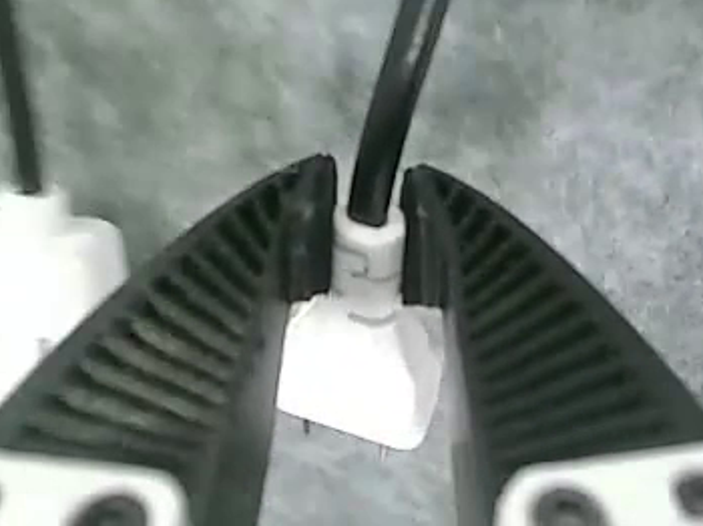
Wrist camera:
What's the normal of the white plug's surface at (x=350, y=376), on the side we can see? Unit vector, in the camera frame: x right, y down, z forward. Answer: (-0.15, 0.61, -0.77)
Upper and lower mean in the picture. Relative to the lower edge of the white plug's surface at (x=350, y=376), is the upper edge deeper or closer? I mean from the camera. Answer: Closer.
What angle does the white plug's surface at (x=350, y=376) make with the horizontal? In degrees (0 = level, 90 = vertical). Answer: 15 degrees.
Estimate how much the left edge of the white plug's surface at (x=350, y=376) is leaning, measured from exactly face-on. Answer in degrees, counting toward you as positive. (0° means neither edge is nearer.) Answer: -12
